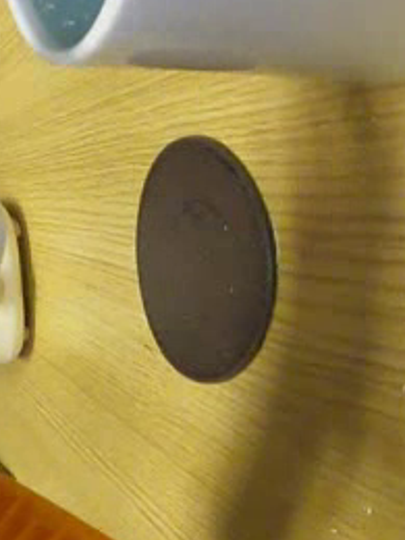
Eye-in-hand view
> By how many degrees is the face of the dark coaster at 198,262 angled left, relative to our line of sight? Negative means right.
57
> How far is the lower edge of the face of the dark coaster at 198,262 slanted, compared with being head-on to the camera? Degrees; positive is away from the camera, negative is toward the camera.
7
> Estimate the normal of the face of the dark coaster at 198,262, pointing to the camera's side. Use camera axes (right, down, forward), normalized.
x=-0.83, y=0.07, z=-0.55
